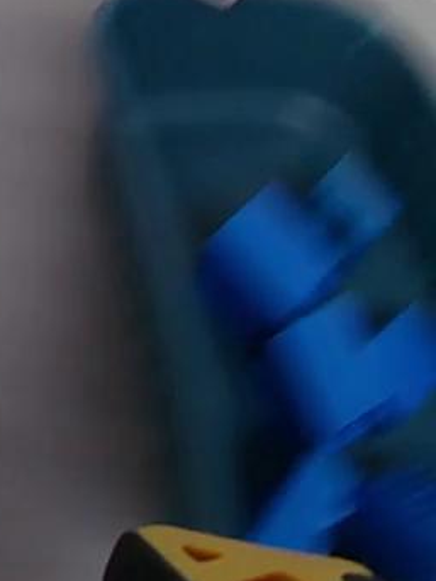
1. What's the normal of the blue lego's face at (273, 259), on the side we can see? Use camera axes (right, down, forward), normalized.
(0.34, -0.53, -0.78)
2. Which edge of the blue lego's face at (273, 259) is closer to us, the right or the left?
Left.
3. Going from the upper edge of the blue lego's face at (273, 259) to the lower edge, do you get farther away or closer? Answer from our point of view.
Closer.
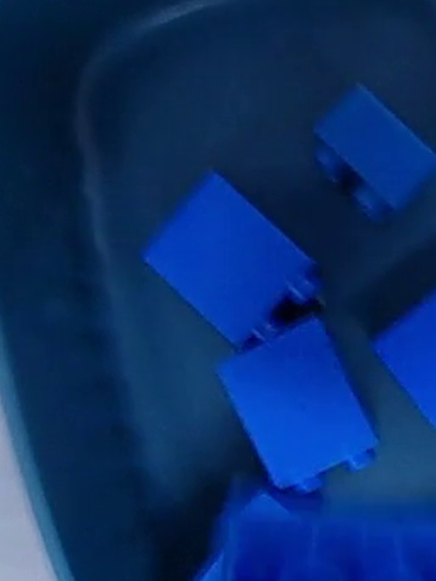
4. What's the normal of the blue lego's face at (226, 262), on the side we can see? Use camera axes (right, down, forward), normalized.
(-0.21, -0.05, -0.98)
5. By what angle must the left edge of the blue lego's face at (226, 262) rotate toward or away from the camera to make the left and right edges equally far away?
Turn it toward the camera by 12°.
